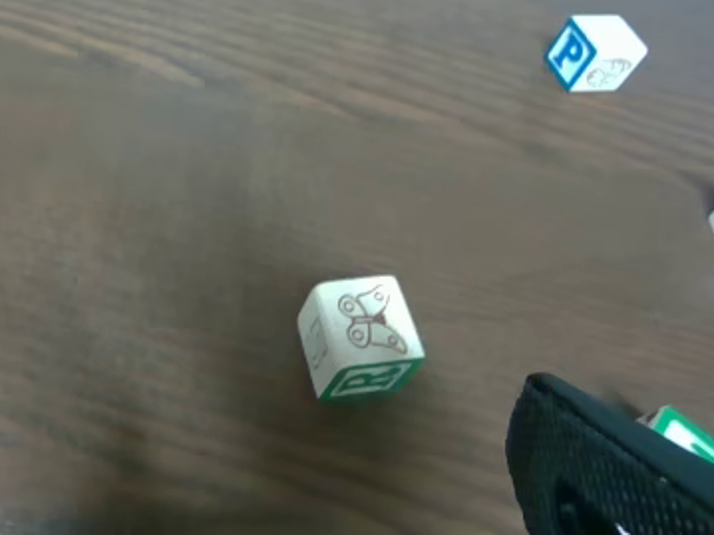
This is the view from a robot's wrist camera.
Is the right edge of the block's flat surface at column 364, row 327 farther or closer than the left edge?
Farther.

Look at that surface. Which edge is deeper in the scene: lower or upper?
Upper.

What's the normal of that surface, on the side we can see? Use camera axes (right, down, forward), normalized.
[0.27, -0.50, -0.83]

